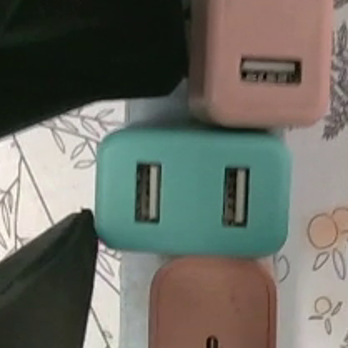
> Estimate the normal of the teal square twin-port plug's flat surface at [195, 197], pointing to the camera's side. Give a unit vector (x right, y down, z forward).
(-0.08, 0.12, -0.99)
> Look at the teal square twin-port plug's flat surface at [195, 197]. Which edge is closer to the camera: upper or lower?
the upper edge
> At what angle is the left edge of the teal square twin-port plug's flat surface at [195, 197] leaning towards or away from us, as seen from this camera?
away from us by 3 deg
